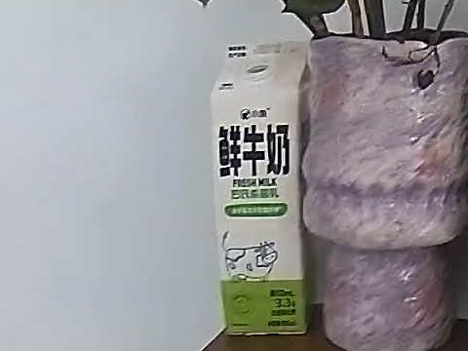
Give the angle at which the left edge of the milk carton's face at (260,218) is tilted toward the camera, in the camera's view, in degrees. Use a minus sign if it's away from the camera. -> -15
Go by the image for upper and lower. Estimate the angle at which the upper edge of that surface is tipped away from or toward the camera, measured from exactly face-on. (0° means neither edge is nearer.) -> 16 degrees toward.
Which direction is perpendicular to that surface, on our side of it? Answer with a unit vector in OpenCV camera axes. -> x=-0.28, y=0.22, z=-0.93
